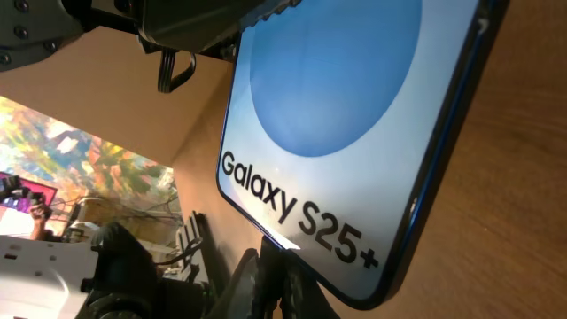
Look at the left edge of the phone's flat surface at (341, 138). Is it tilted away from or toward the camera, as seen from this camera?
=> Away from the camera.
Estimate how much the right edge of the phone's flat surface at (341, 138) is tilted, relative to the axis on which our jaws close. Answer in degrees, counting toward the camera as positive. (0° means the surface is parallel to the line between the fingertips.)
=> 47
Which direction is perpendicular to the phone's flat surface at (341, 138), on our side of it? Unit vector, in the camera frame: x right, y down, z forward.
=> [-0.73, -0.04, -0.68]
